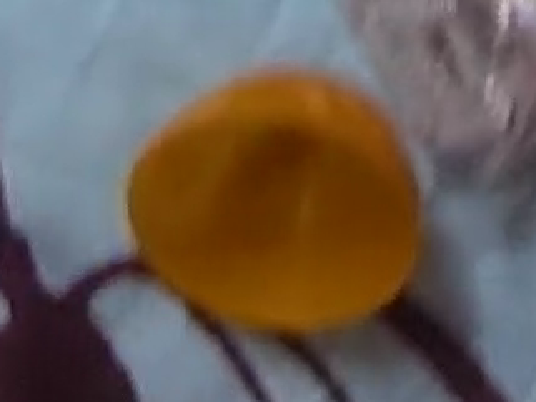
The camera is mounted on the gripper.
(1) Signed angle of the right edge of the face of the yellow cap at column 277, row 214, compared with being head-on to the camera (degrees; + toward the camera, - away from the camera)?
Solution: 4
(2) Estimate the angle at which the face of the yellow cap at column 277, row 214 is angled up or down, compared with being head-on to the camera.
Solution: Down by 32°.
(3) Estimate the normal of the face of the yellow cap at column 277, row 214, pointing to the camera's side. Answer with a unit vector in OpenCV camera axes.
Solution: x=-0.06, y=0.52, z=-0.85
